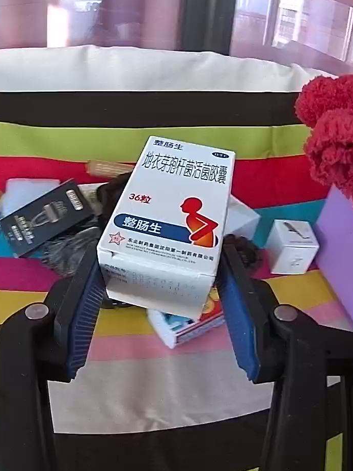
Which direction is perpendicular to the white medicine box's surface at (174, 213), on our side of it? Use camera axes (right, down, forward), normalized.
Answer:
(0.10, -0.56, -0.82)
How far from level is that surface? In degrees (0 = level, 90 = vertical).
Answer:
12°
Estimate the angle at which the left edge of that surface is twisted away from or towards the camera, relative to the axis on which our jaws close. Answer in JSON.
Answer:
{"direction": "towards", "degrees": 2}
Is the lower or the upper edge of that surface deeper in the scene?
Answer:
the upper edge
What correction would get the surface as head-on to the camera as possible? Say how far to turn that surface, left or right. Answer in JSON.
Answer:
{"turn": "left", "degrees": 7}
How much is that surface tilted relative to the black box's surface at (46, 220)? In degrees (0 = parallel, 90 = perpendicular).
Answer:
29°
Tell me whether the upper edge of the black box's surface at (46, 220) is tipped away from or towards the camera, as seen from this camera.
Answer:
away
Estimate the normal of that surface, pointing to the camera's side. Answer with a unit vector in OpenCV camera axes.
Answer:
(0.26, -0.12, -0.96)
